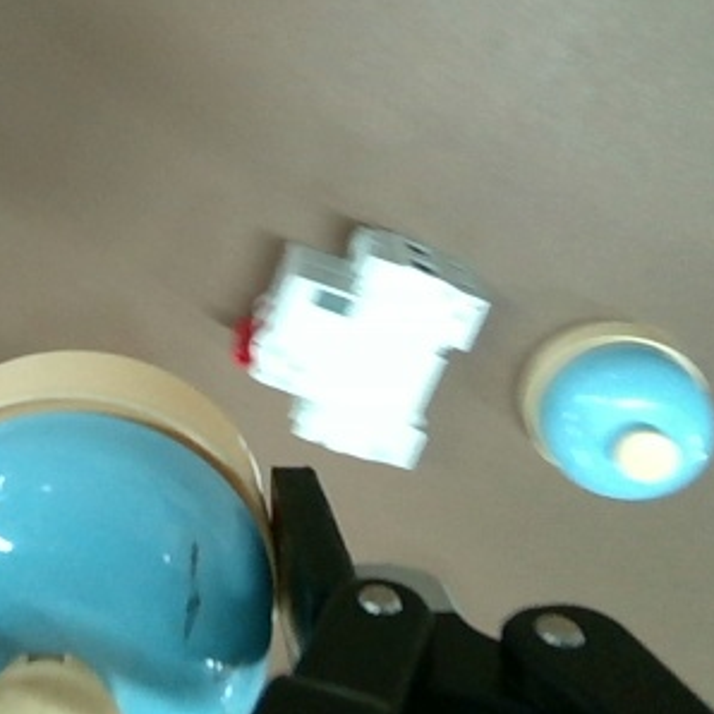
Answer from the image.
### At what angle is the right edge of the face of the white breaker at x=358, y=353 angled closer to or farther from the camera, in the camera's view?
farther by 4°

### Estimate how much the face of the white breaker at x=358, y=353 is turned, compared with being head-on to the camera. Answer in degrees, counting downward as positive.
27

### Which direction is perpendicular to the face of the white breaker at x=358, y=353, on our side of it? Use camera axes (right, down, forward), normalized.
(0.06, 0.46, -0.89)

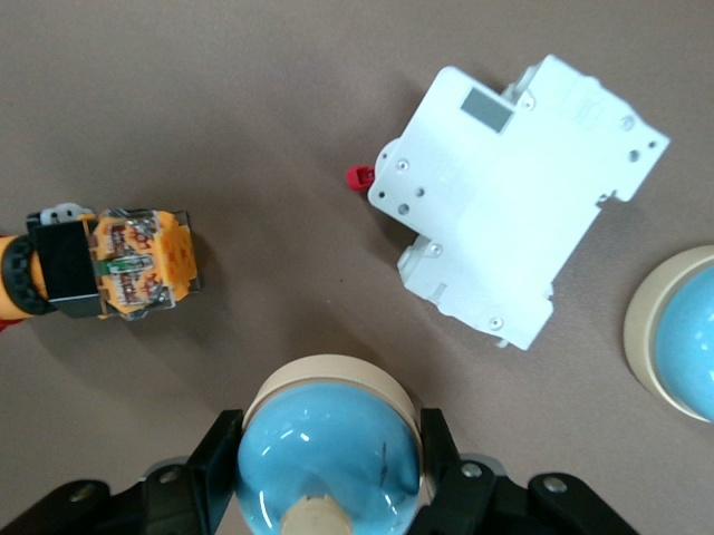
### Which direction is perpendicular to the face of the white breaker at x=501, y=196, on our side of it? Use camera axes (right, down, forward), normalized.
(-0.04, 0.14, -0.99)

